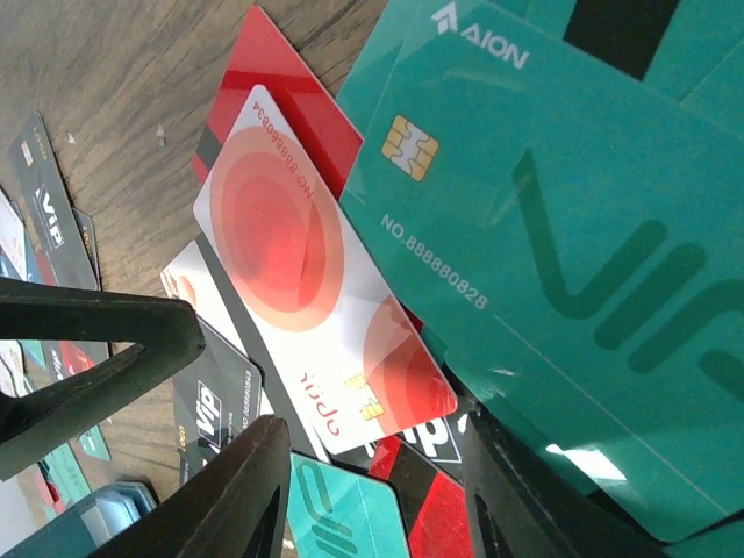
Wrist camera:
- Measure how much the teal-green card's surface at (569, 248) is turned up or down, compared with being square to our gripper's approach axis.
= 7 degrees up
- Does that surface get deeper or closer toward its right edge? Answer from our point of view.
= closer
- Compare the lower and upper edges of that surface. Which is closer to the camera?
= the upper edge
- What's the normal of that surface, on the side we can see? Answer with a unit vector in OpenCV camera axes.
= (-0.63, 0.24, -0.74)
